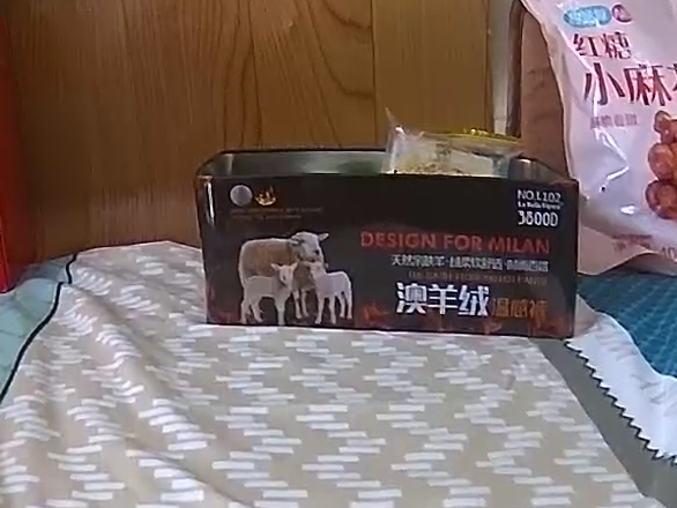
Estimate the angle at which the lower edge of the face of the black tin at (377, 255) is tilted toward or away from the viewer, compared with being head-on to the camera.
13° away
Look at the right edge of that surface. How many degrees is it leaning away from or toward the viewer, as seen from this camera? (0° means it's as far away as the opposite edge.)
3° away
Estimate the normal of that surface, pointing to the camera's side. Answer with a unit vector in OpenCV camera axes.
x=0.01, y=0.22, z=-0.97
